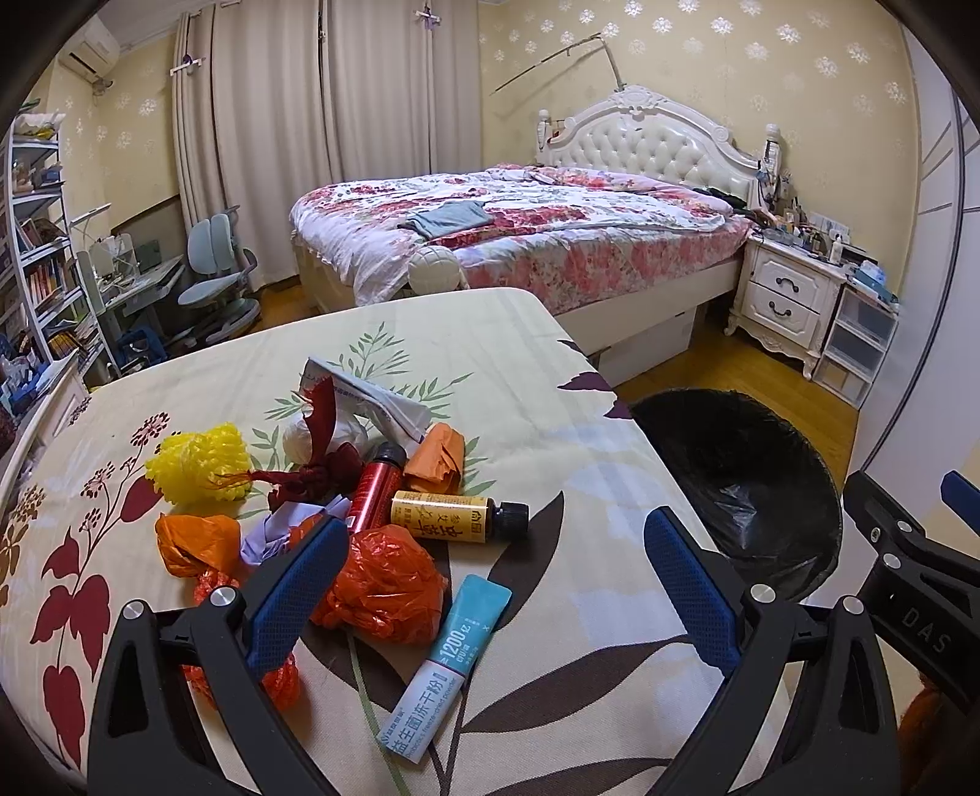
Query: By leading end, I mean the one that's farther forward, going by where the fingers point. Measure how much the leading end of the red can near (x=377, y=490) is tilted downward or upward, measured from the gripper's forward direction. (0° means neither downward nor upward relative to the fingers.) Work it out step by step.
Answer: Ends: upper (x=396, y=444); lower (x=358, y=536)
Axis, lower to upper (right, down, forward): x=0.10, y=-0.55, z=0.83
Fingers: x=-0.01, y=-0.23, z=0.97
Result: Up by 20°.
